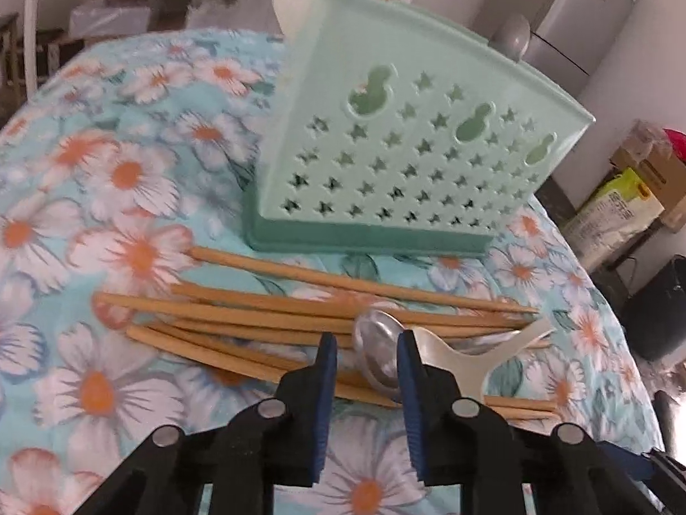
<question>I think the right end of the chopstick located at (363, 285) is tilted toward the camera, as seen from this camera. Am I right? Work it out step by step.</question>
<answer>Ends: right (537, 313); left (188, 253)
Axis, left to right (right, down, forward): (0.93, 0.19, 0.32)
Result: No</answer>
